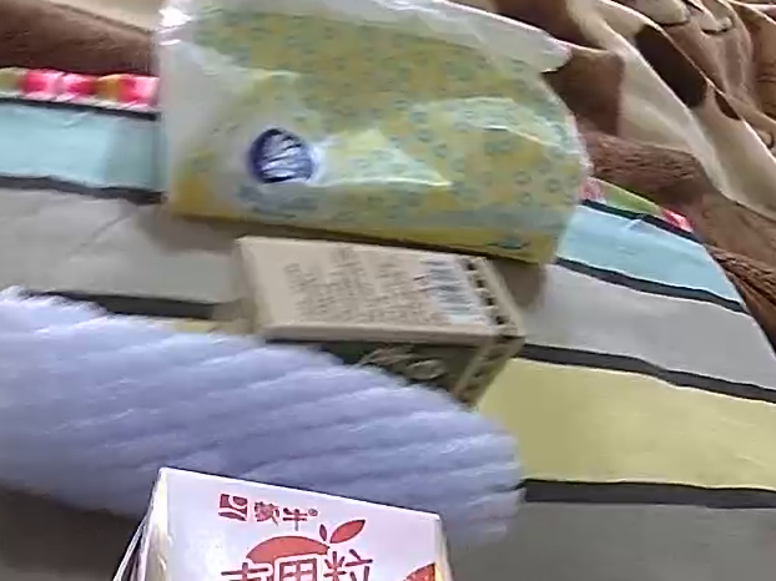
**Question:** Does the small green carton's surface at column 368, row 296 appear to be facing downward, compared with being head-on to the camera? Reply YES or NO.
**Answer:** NO

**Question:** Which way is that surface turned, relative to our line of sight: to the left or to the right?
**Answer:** right

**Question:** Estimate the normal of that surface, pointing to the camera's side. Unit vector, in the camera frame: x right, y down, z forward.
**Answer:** (0.37, -0.71, -0.60)

